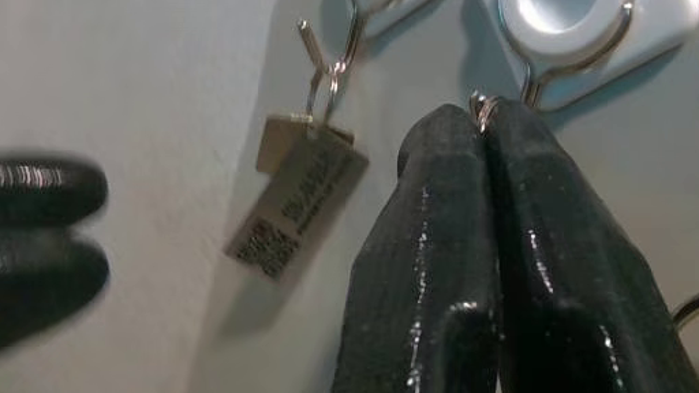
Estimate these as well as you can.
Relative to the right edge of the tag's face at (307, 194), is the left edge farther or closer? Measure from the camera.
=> farther
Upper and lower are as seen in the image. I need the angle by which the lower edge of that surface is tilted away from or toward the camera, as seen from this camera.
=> 31 degrees away from the camera
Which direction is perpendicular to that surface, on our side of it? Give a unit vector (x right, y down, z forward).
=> (-0.14, 0.51, -0.85)
